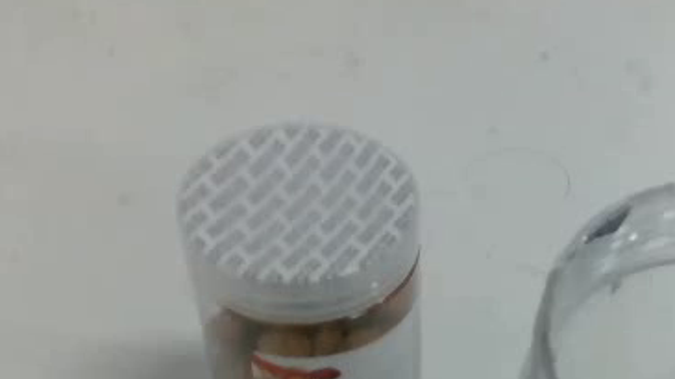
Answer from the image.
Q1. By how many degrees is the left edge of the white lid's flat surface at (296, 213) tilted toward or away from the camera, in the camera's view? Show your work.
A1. Normal (right, down, forward): [-0.05, -0.75, -0.66]
Result: away by 6°

